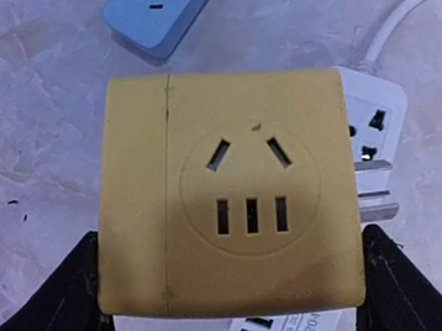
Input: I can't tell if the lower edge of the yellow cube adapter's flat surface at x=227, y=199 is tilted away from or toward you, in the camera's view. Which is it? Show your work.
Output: Normal (right, down, forward): (-0.03, -0.22, -0.97)
Result: toward me
